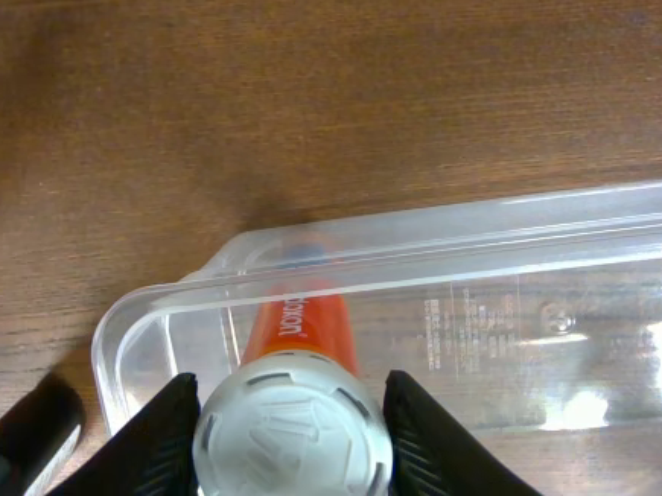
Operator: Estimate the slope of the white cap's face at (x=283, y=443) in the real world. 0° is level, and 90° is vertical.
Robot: 15°
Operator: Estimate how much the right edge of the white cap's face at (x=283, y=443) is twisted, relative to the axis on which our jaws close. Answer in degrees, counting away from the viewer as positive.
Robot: -4
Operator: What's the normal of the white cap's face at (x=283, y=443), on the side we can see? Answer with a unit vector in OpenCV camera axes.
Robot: [0.00, 0.00, -1.00]
